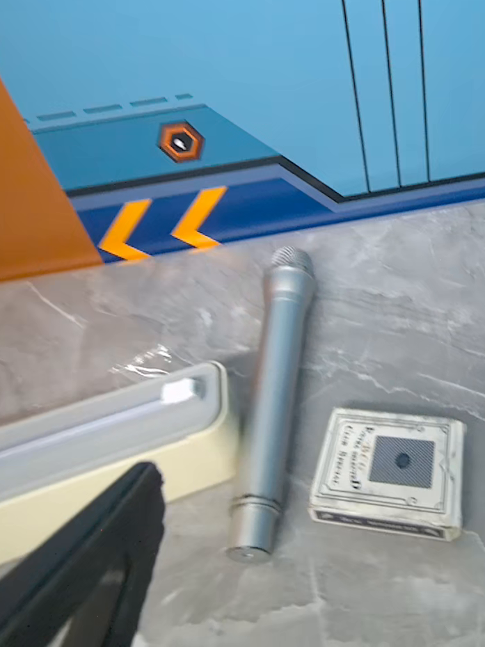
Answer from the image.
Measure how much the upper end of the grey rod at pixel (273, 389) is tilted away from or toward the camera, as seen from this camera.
away from the camera by 34°
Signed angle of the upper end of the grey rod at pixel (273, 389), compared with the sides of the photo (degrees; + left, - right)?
-9
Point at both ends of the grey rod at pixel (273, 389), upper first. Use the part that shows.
(296, 248) and (246, 562)
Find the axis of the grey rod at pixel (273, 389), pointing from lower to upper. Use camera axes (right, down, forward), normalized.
x=0.17, y=-0.78, z=0.60
